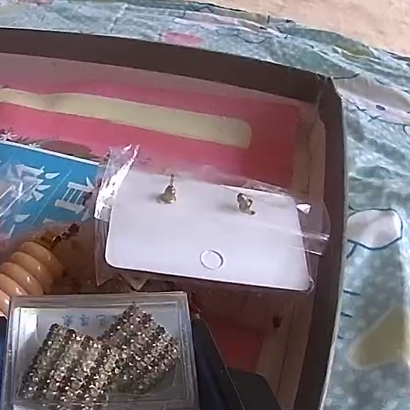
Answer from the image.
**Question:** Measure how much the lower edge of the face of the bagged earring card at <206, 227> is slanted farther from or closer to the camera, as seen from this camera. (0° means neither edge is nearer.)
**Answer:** closer by 36°

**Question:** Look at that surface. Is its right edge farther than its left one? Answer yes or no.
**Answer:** yes

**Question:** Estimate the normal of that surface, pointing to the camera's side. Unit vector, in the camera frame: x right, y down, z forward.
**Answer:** (0.19, -0.62, -0.76)

